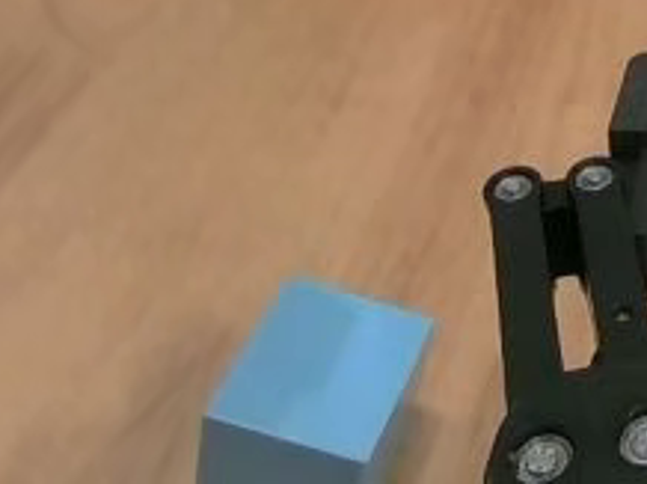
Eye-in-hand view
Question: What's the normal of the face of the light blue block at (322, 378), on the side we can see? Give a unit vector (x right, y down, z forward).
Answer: (0.05, -0.60, -0.80)

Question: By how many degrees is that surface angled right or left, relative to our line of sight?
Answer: right by 3°

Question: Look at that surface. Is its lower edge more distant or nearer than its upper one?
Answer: nearer

